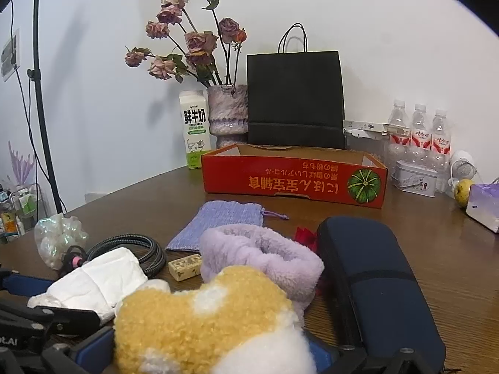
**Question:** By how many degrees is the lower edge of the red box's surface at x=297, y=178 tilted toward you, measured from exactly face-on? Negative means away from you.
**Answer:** -15

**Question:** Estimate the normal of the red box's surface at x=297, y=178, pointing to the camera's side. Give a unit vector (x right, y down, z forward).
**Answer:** (-0.23, 0.29, -0.93)

